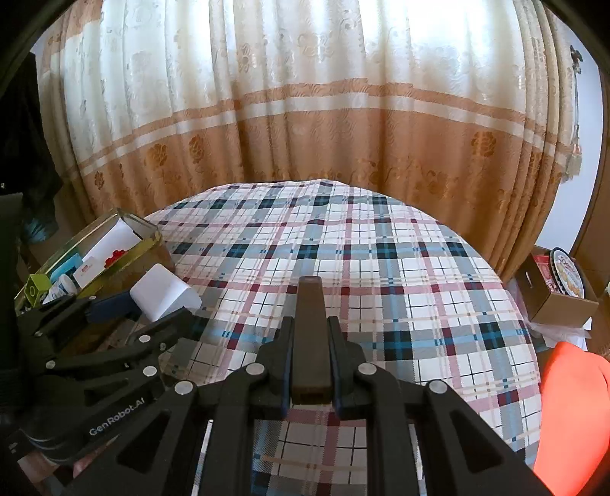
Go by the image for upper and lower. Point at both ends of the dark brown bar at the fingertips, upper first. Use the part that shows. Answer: (308, 276) and (313, 404)
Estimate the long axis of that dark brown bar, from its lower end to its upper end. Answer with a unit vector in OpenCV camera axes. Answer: [0.00, -0.33, 0.94]
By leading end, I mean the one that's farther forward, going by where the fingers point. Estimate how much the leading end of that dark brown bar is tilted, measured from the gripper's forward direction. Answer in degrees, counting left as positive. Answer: 1
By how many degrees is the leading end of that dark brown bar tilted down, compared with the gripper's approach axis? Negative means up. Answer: -8
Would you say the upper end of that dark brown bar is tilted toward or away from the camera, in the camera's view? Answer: away from the camera
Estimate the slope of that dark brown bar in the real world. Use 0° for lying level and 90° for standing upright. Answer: 18 degrees
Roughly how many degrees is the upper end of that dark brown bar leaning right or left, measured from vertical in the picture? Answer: left by 2 degrees
